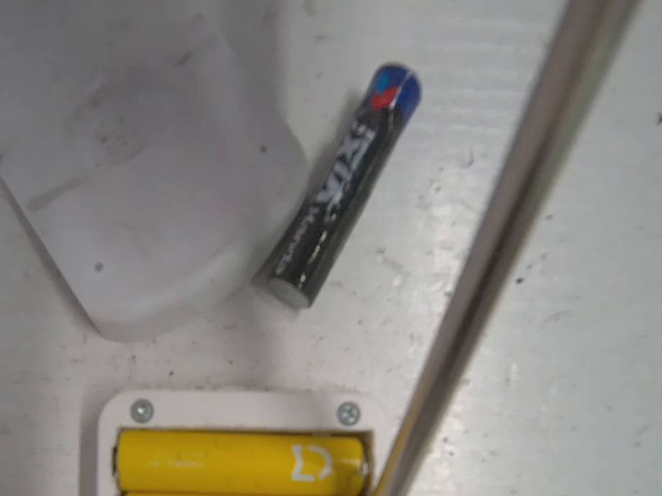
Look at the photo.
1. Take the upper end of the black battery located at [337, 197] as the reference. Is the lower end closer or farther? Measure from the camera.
closer
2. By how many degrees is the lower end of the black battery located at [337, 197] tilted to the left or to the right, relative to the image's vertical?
29° to the left
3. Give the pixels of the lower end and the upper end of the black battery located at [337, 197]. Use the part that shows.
[280, 299] and [408, 69]
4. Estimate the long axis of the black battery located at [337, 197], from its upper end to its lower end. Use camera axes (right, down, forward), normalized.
[-0.46, 0.78, -0.43]
